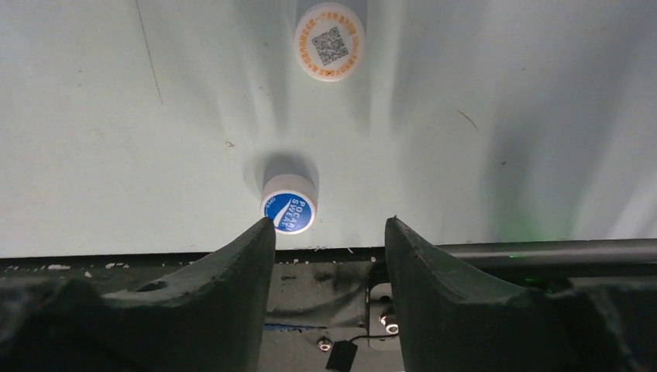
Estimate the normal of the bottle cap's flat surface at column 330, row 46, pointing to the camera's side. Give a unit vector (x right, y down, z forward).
(-0.04, 0.45, -0.89)
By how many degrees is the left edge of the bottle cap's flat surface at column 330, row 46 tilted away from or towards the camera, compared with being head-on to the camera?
2 degrees away.
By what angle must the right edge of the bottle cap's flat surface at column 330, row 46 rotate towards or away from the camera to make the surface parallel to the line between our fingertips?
Turn it 2 degrees away from the camera.
